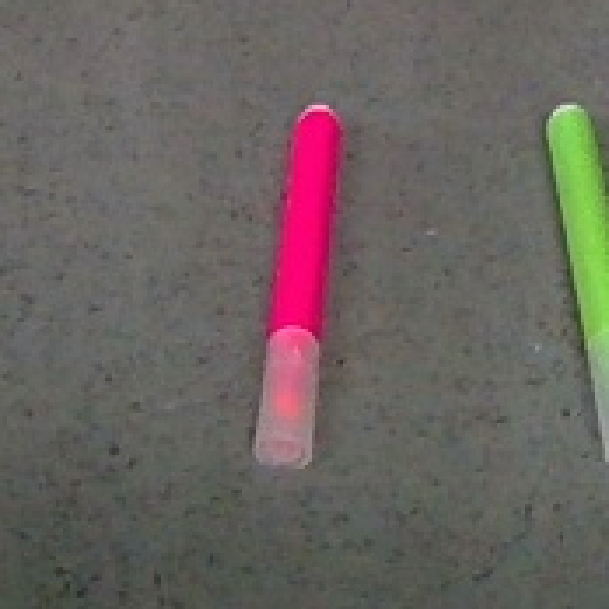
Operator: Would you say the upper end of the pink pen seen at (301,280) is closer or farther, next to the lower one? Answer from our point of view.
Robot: farther
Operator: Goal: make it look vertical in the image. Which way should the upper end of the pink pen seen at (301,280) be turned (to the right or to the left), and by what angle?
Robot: turn it 6° to the left
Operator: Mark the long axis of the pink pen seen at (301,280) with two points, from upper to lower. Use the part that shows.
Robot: (319,105) and (281,468)
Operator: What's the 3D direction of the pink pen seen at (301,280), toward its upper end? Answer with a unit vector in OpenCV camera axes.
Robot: x=0.09, y=-0.76, z=0.65
